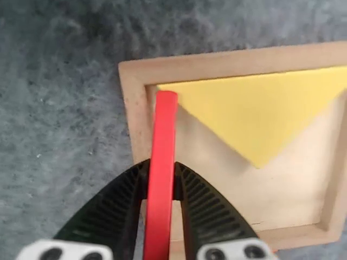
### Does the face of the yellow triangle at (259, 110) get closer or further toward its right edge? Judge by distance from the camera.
further

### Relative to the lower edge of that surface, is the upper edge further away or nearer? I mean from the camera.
nearer

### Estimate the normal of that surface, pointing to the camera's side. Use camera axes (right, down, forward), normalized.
x=0.12, y=0.37, z=-0.92

